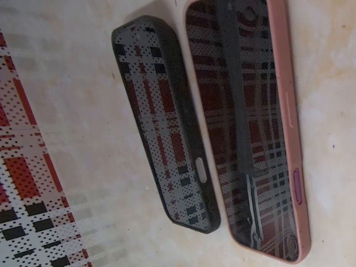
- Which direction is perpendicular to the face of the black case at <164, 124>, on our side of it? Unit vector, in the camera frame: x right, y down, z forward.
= x=-0.85, y=0.20, z=-0.49
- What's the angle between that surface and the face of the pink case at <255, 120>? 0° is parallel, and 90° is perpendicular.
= 4°.
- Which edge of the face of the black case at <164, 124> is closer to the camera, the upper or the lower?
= The upper edge.
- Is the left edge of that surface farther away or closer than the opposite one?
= Farther away.
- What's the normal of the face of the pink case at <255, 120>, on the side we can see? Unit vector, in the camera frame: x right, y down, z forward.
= x=-0.88, y=0.18, z=-0.44
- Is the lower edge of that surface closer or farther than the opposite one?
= Farther.
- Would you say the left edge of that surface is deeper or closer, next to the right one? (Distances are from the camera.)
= Deeper.
